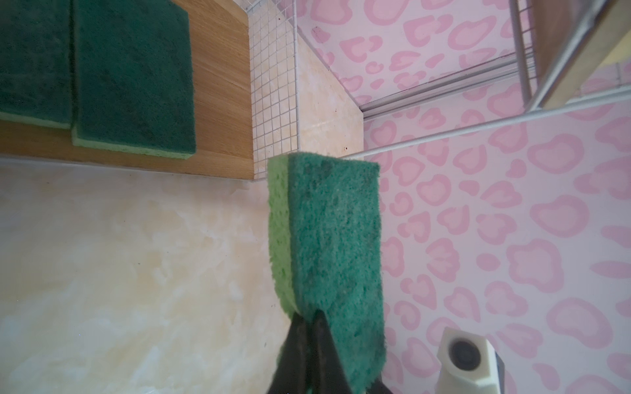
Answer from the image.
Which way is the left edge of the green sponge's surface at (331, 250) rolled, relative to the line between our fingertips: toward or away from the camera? Toward
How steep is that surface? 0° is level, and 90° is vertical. 12°
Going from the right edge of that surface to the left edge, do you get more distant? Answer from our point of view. No
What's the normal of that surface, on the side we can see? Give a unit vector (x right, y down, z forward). [0.70, 0.00, -0.71]
